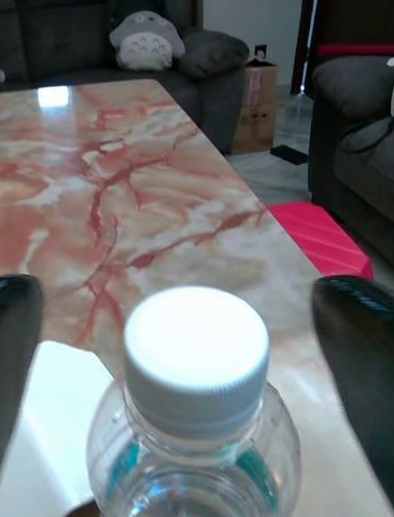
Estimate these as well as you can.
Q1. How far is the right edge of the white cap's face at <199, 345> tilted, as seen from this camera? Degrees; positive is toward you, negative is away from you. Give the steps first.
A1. Normal (right, down, forward): [0.04, -0.81, -0.59]
Result: -4

